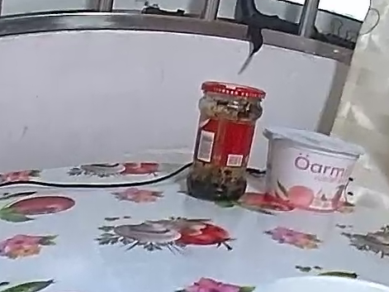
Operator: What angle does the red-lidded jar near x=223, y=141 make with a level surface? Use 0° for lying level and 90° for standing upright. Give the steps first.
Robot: Ends: lower x=213, y=200; upper x=234, y=84
Axis, upper to lower (right, down, forward): x=-0.13, y=0.97, z=0.19
Up: x=0.12, y=-0.98, z=-0.18
Result: 89 deg
